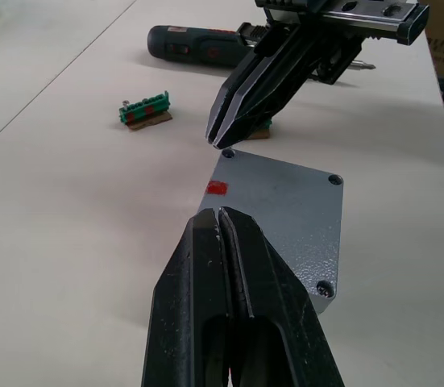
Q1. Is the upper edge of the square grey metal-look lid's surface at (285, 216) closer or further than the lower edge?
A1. Further.

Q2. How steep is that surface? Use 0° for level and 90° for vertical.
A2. 3 degrees.

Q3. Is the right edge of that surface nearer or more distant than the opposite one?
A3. More distant.

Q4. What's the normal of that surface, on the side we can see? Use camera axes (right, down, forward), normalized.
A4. [0.12, -0.58, -0.81]

